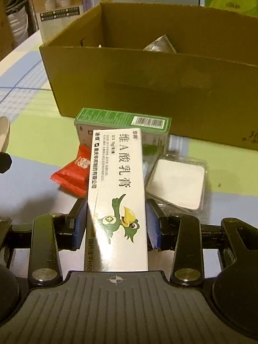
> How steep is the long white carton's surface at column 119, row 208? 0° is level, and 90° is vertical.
6°
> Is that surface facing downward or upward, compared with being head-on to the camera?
upward
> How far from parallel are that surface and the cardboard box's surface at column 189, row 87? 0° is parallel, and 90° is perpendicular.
87°
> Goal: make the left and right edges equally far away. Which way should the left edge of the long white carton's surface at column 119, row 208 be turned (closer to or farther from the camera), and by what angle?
turn it closer to the camera by 5°
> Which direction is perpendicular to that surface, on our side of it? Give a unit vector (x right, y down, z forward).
x=-0.04, y=-0.52, z=-0.85
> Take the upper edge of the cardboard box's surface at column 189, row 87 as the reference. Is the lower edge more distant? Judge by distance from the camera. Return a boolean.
true
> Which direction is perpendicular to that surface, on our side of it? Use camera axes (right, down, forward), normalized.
x=-0.30, y=0.79, z=-0.54
